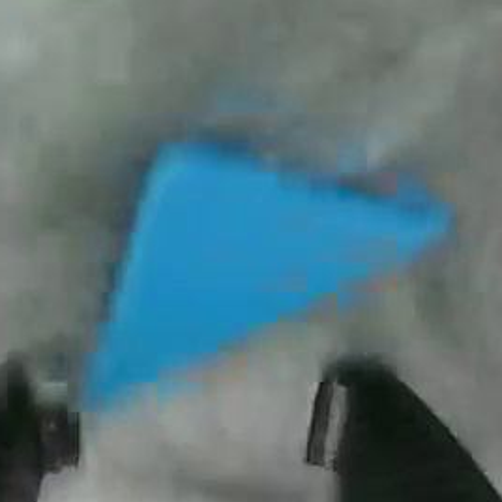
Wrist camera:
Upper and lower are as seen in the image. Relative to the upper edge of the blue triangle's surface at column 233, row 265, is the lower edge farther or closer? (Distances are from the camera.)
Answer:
farther
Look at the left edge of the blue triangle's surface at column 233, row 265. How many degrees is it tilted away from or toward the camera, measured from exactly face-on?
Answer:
5 deg toward
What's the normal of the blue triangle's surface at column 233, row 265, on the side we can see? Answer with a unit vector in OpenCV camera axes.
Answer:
(0.08, 0.61, -0.79)
